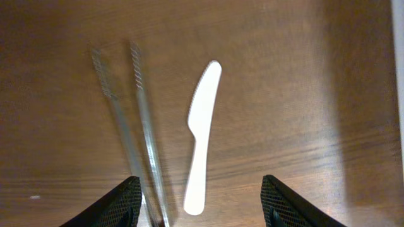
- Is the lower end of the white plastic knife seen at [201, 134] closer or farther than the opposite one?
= farther
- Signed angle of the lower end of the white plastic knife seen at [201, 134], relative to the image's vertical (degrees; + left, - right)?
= 6
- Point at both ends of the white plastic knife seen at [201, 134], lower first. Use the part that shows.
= [193, 214] and [208, 60]
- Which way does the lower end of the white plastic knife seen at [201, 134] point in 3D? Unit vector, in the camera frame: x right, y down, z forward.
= (-0.10, 0.97, 0.22)
